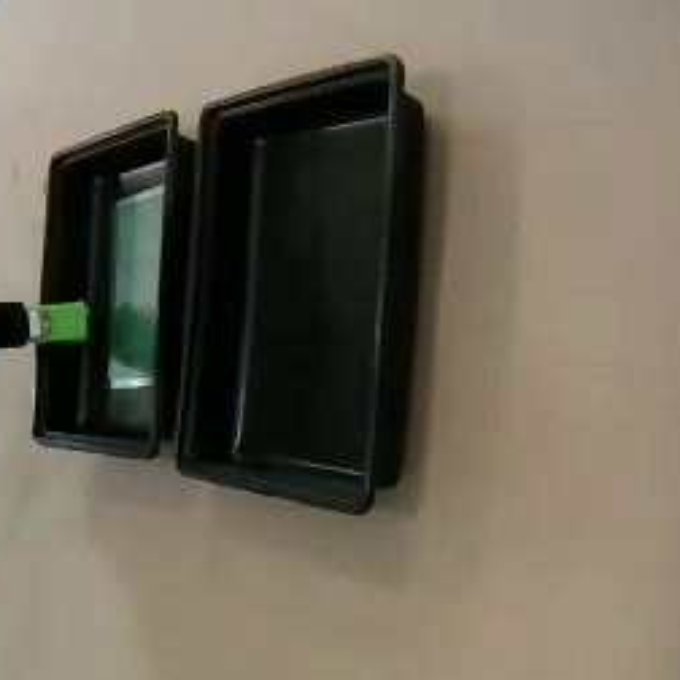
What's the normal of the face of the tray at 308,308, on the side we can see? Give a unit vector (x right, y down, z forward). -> (-0.71, -0.15, -0.69)
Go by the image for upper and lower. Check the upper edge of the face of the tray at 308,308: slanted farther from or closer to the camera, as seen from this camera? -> Farther
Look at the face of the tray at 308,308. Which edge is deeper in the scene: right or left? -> Left
